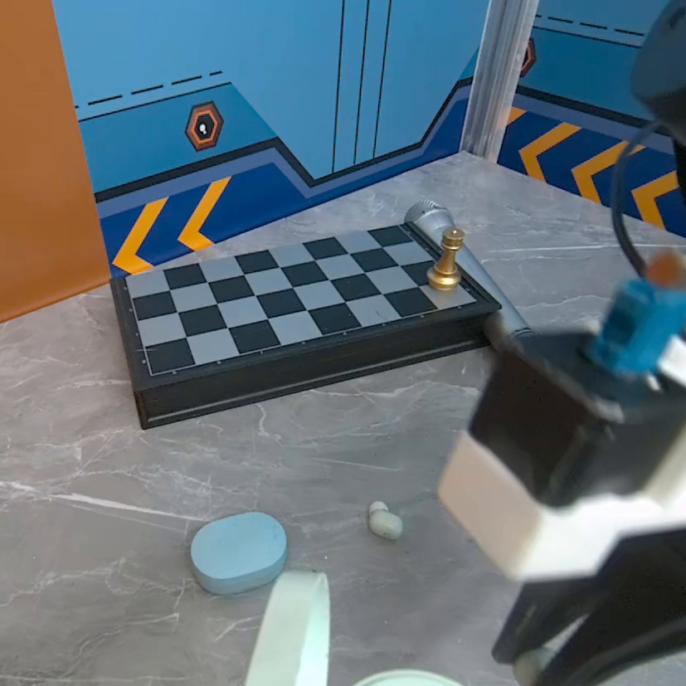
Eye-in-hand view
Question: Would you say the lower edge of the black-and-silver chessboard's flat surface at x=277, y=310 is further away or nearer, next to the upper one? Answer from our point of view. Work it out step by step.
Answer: Normal (right, down, forward): [0.08, -0.79, -0.60]
Result: nearer

